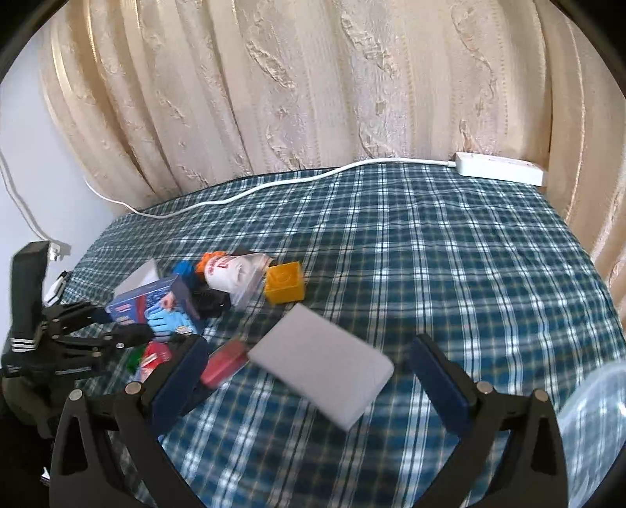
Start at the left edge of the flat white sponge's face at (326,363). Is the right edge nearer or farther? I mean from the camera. Nearer
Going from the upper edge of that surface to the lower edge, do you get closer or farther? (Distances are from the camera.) Closer
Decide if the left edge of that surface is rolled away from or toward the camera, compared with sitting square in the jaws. Away from the camera
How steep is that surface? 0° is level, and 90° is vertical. 4°
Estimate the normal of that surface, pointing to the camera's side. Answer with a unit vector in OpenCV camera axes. (-0.27, -0.69, -0.67)
